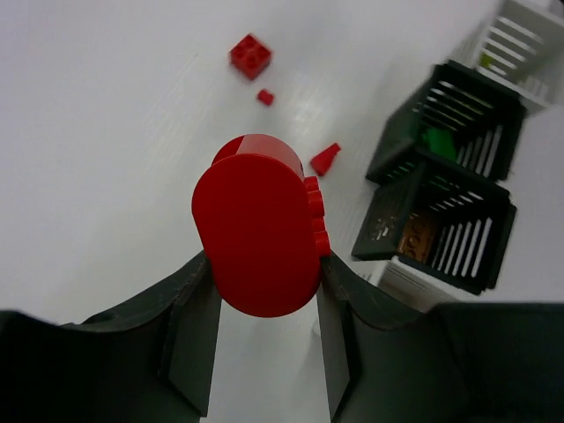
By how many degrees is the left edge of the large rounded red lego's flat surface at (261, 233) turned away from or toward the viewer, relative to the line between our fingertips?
Toward the viewer by 2 deg
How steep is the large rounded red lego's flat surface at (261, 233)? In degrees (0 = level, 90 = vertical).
35 deg
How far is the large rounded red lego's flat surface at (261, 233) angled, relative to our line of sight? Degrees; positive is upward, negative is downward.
-30
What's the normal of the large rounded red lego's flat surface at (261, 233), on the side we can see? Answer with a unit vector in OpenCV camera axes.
[0.04, 0.45, -0.89]
